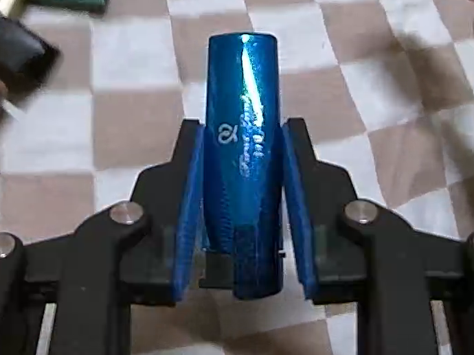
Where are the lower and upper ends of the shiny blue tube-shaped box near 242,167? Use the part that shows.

239,300 and 243,32

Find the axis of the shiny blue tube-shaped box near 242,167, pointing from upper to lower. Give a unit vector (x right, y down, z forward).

(-0.02, 0.99, -0.15)

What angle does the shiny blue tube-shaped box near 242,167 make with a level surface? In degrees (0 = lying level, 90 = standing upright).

2 degrees

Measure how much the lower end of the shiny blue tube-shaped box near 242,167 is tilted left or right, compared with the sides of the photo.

1 degree left

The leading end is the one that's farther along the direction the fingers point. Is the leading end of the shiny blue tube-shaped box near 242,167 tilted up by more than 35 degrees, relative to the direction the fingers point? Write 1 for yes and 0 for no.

1

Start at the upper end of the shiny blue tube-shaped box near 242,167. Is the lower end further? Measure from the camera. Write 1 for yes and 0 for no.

0

